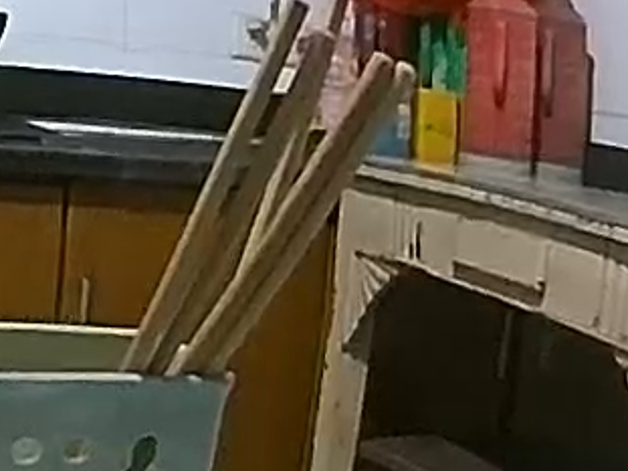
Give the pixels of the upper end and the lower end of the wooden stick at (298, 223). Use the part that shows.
(398, 61) and (191, 382)

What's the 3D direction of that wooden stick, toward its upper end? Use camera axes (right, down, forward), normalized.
[0.56, -0.79, -0.24]

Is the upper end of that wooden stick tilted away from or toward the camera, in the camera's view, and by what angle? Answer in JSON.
{"direction": "toward", "degrees": 14}

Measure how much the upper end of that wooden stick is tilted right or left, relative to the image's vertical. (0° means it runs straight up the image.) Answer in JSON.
{"direction": "right", "degrees": 33}

